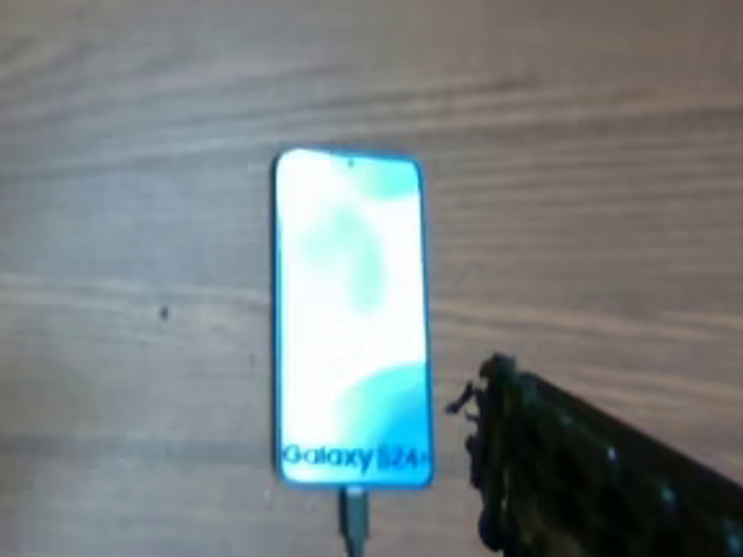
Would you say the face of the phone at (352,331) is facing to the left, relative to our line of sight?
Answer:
no
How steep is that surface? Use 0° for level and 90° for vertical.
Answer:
2°
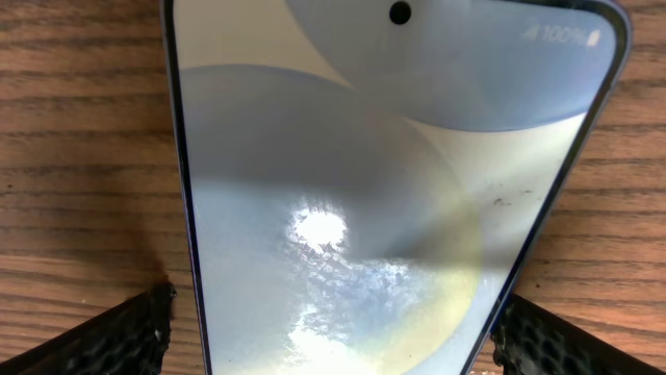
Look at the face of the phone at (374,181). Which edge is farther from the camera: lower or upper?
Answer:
the lower edge
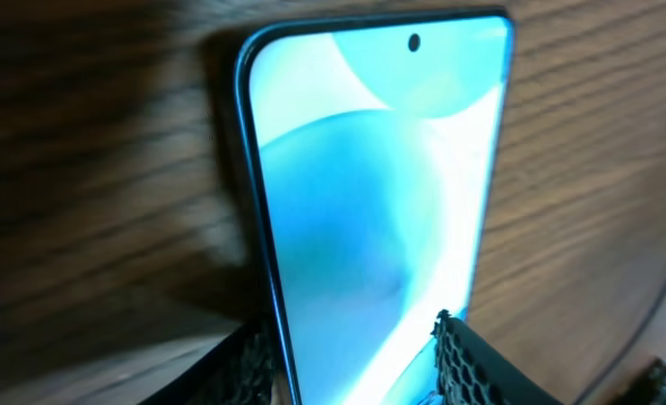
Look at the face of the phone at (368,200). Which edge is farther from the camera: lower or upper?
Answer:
the lower edge
